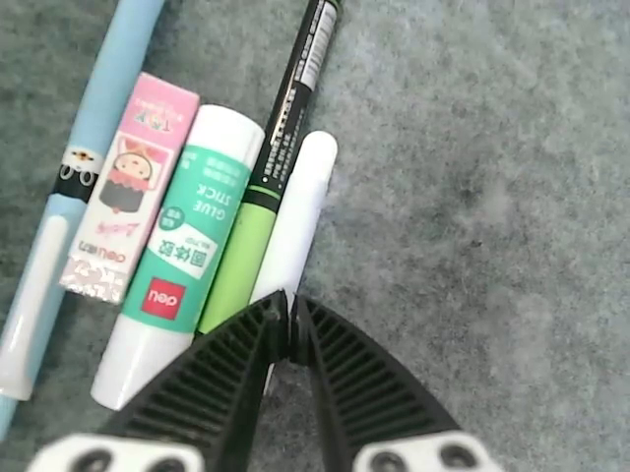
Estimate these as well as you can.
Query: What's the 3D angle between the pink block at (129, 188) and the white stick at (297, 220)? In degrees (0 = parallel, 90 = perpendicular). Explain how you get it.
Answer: Ends: lower (89, 297); upper (167, 81)
Axis, upper to lower (right, down, forward): (-0.30, 0.95, -0.09)
Other ends: upper (324, 131); lower (270, 308)
Other axis, lower to upper: (0.29, -0.95, 0.08)
Result: 1 deg
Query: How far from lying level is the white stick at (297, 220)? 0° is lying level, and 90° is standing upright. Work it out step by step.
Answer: Ends: lower (270, 308); upper (324, 131)
Axis, upper to lower (right, down, forward): (-0.29, 0.95, -0.08)
Up: (0.23, -0.07, -0.97)
Result: 3 deg
